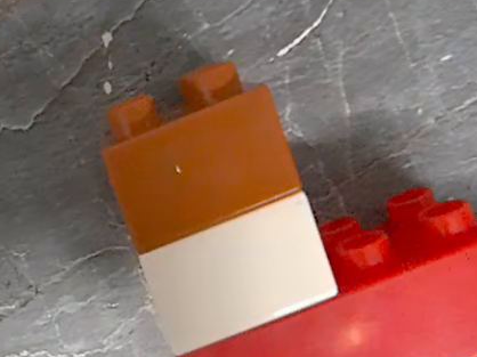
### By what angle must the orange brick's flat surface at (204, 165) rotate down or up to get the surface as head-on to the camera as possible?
turn it 5 degrees up

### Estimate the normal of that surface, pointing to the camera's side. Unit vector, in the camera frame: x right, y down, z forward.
[0.15, 0.10, -0.98]

